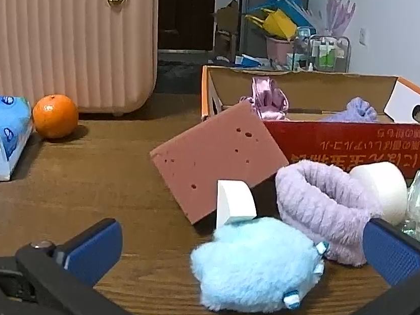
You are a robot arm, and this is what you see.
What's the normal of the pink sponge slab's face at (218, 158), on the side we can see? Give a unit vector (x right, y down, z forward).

[0.10, -0.21, -0.97]

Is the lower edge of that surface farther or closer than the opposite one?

closer

